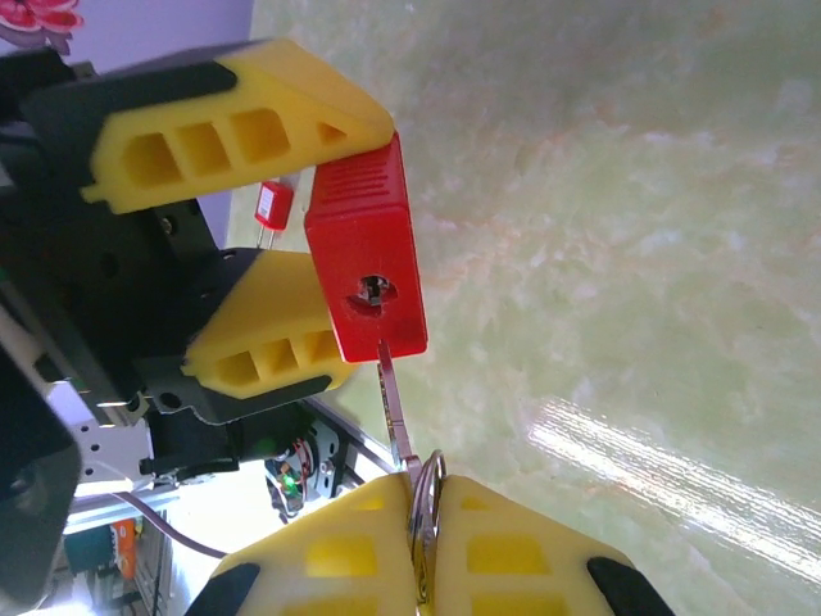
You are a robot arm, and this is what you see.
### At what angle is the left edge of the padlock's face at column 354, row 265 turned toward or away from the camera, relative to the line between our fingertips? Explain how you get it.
Normal (right, down, forward): [0.04, 0.63, -0.77]
Line between the fingertips: [1.00, -0.03, -0.02]
Result: toward the camera by 2°

